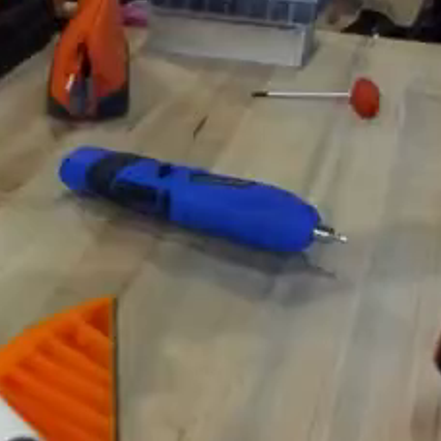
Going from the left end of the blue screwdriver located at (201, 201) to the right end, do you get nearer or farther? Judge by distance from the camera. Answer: nearer
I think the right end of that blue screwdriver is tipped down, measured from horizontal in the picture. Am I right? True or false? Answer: true
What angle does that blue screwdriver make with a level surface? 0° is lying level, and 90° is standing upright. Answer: 0 degrees
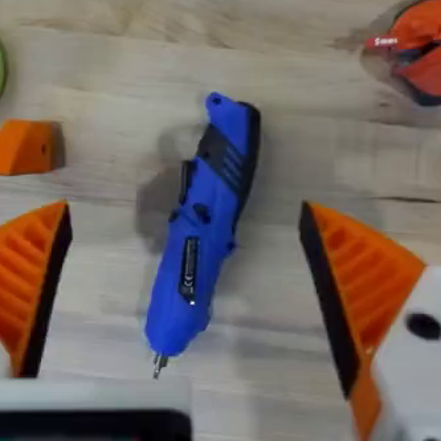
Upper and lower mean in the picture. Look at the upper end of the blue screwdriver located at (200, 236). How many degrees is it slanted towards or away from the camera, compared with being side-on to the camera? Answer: towards by 7 degrees
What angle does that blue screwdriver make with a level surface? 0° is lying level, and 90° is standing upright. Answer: 3 degrees
